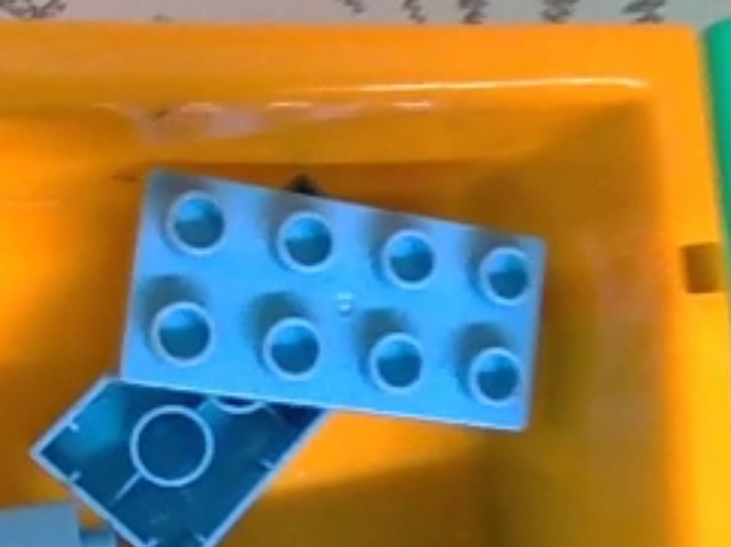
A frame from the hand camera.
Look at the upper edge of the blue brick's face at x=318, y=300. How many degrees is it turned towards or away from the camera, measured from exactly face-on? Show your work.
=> Normal (right, down, forward): x=0.25, y=-0.06, z=-0.97
Result: away by 2 deg
